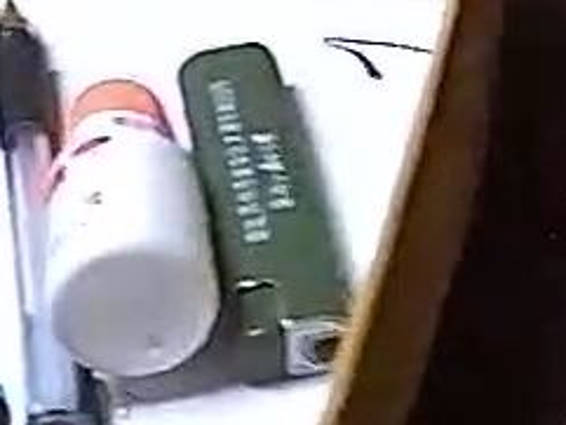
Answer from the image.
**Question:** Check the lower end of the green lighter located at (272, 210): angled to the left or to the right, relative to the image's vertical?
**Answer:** Right.

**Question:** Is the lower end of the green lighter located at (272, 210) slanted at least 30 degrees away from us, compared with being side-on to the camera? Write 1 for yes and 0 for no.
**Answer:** 0

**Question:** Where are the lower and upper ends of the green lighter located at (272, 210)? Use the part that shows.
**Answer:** (314, 375) and (226, 45)

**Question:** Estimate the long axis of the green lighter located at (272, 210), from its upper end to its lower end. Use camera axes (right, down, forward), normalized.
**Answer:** [0.18, 0.65, -0.74]

